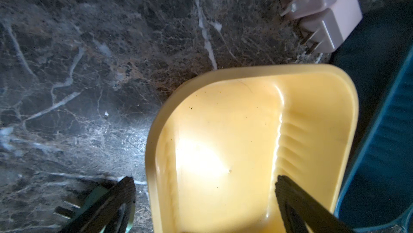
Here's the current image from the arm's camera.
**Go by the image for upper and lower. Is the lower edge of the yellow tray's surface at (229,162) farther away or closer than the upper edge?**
farther away

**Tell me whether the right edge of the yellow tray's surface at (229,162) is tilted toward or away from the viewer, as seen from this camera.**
away

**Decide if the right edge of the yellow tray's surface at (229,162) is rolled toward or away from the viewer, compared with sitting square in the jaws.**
away

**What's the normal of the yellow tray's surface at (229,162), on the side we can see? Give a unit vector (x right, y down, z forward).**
[0.25, 0.34, -0.91]

